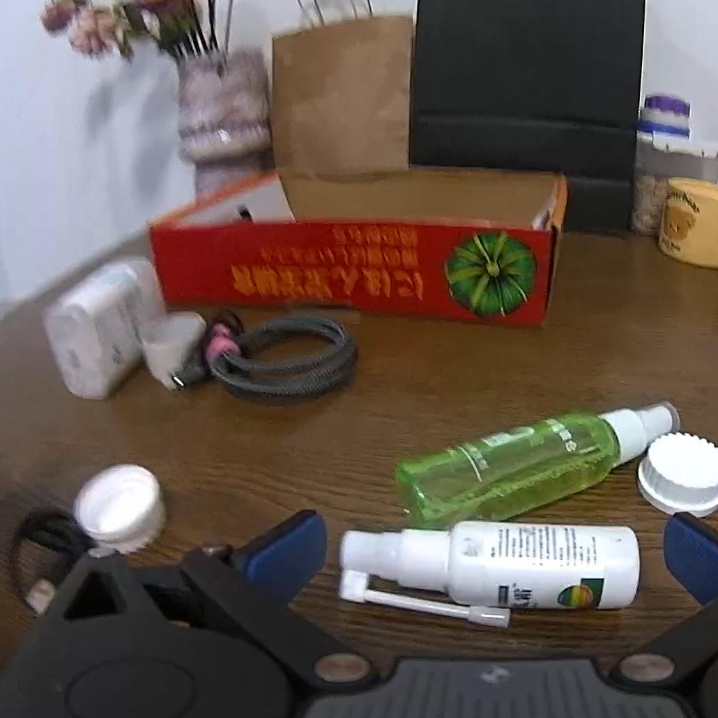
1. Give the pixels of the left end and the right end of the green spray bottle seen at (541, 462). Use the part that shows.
(403, 506) and (677, 414)
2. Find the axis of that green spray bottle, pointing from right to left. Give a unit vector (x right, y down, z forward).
[-0.96, 0.19, -0.22]
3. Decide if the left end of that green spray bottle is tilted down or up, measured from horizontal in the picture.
Down.
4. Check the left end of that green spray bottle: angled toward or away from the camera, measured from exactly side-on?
Toward the camera.
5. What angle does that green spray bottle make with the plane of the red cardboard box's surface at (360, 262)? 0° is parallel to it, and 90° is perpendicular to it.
37 degrees.
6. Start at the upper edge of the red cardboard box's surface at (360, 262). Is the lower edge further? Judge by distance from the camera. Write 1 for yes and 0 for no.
1
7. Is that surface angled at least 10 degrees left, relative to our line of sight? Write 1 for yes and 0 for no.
1
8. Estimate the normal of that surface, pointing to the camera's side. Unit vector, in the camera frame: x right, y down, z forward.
[-0.35, 0.52, -0.78]
